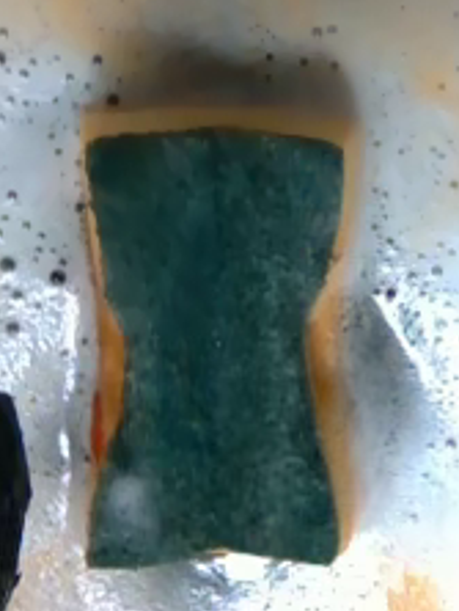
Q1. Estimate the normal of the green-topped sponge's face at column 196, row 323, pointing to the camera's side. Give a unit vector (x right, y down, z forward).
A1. (-0.07, 0.29, -0.95)

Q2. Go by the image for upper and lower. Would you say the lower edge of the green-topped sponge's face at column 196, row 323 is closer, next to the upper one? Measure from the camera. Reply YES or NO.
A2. NO

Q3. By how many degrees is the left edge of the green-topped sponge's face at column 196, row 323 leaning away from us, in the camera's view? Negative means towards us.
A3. 6

